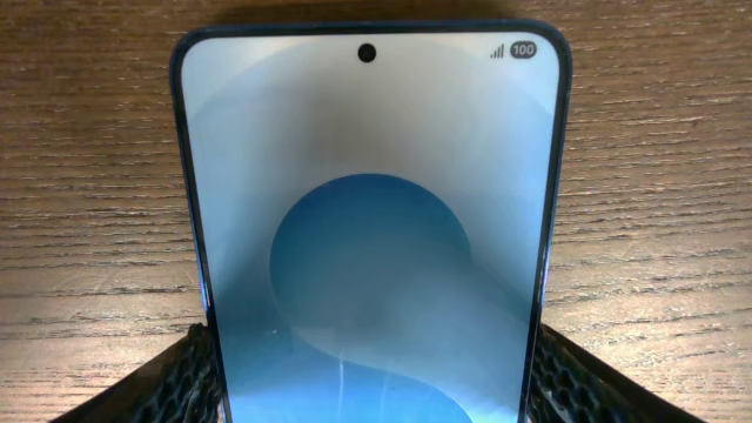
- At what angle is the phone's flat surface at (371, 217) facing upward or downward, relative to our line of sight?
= 19 deg downward
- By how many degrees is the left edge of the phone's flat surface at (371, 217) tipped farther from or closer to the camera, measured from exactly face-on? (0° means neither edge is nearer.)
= 1 deg farther from the camera
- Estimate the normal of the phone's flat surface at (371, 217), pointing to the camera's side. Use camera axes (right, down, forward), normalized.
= (-0.01, 0.30, -0.95)
